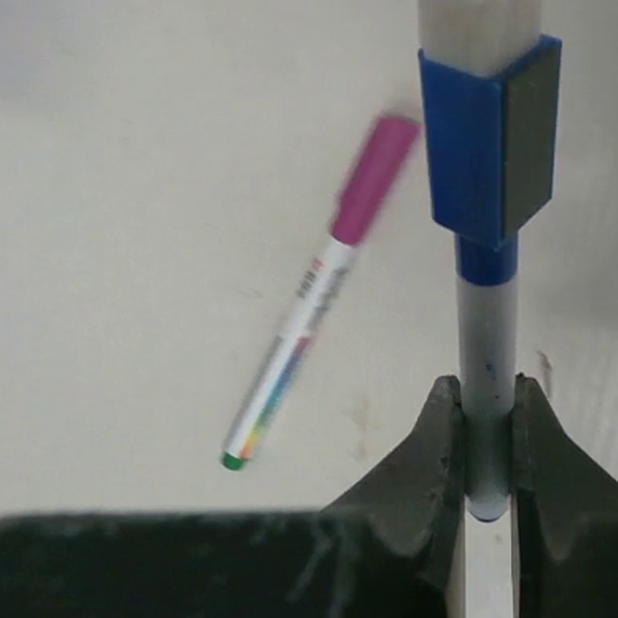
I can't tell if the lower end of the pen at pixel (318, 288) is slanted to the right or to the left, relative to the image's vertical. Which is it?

Left

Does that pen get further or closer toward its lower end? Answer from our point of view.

Further

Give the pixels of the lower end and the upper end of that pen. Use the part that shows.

(230, 469) and (403, 114)

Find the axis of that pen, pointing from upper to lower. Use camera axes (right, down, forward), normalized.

x=-0.37, y=0.78, z=0.50

